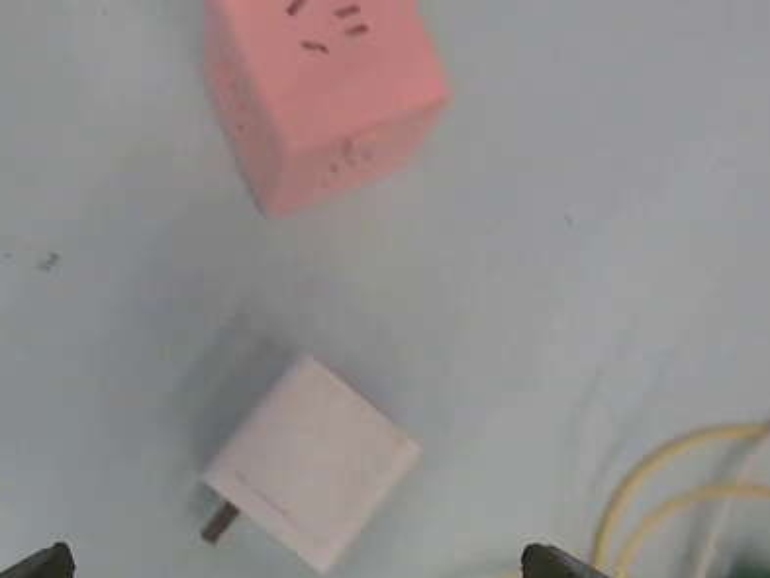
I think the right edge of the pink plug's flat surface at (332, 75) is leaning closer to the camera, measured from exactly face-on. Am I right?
no
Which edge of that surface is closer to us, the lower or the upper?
the lower edge
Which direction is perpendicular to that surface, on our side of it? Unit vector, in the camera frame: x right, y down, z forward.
x=0.24, y=-0.26, z=-0.94
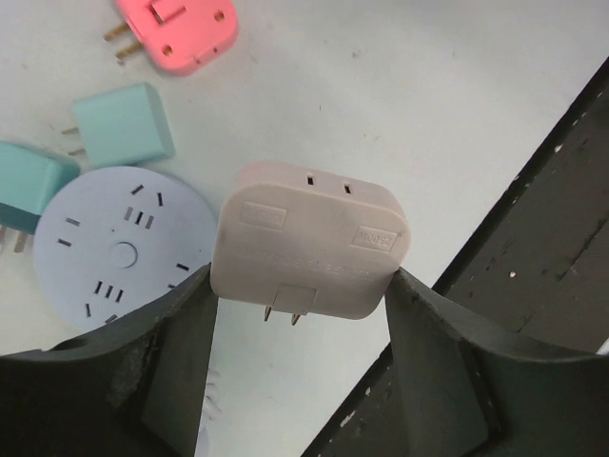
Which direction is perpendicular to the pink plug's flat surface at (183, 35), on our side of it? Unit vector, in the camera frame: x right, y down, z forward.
x=0.05, y=0.12, z=-0.99
